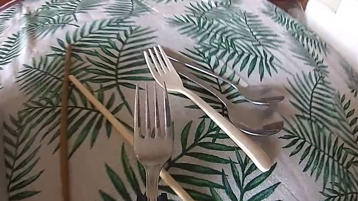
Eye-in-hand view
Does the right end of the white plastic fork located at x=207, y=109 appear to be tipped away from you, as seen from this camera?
nope

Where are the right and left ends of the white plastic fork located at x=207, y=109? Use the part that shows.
x=269, y=168 and x=140, y=55

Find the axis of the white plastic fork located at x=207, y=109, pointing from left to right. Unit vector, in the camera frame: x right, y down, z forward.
(0.66, 0.58, -0.48)

